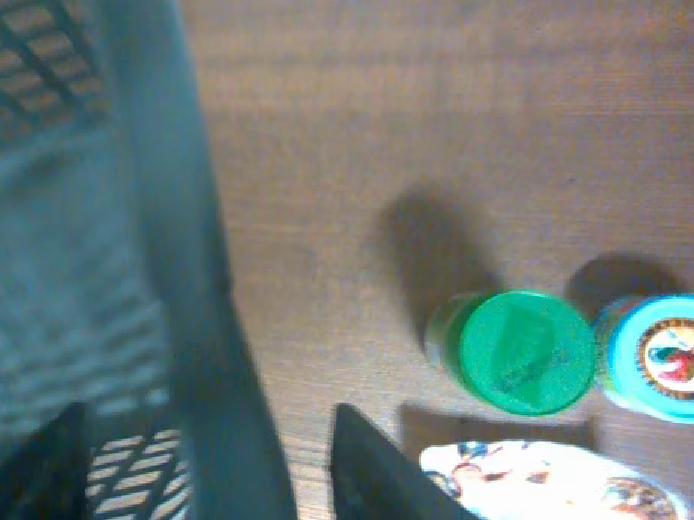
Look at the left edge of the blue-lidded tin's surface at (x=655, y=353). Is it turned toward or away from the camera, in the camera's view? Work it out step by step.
Normal (right, down, forward): [0.13, -0.06, -0.99]
Result: Toward.
